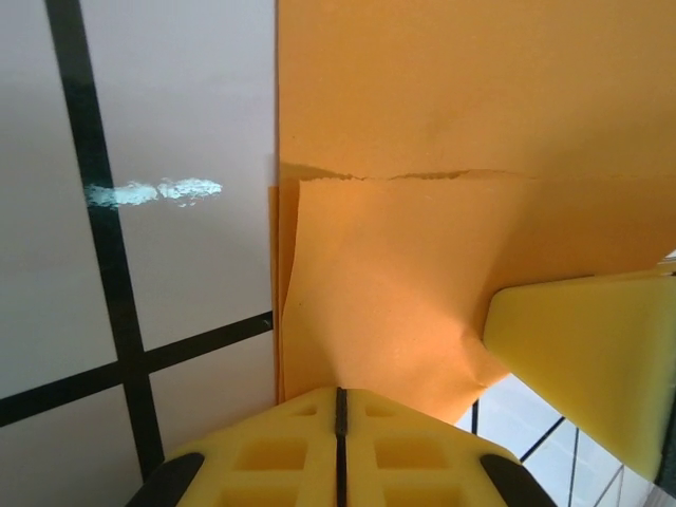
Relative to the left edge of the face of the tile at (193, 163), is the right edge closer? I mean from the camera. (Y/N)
N
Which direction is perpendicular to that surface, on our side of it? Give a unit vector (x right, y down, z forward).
(0.64, 0.16, -0.75)
